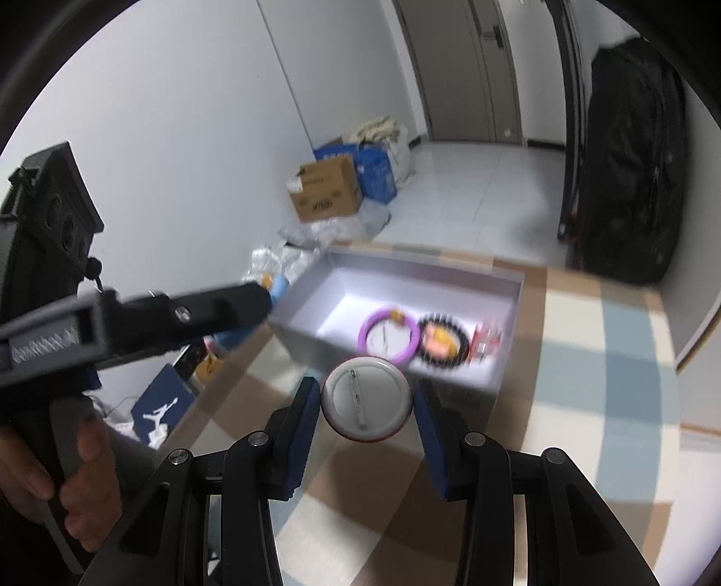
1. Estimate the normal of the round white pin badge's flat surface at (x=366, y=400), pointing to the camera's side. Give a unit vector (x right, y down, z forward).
(-0.04, -0.48, -0.88)
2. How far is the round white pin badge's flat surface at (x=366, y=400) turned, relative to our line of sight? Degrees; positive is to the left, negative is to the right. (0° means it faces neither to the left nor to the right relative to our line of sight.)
1
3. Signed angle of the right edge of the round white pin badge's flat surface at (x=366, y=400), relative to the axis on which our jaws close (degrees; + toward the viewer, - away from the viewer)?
1
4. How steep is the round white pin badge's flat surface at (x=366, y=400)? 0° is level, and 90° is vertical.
23°
